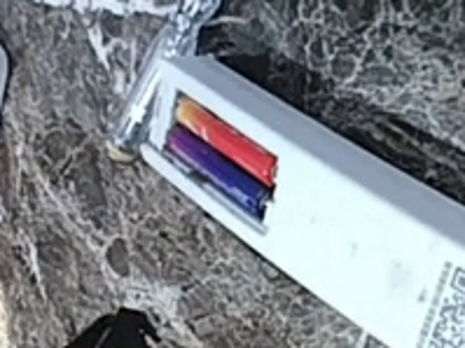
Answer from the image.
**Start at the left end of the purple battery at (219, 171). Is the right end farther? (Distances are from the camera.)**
no

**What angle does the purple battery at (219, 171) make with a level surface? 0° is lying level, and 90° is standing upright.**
0°

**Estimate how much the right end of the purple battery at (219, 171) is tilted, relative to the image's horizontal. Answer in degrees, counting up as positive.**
-38

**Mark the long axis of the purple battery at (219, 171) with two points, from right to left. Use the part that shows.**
(269, 209) and (169, 132)

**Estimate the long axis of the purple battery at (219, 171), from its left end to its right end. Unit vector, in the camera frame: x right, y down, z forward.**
(0.61, 0.46, -0.64)

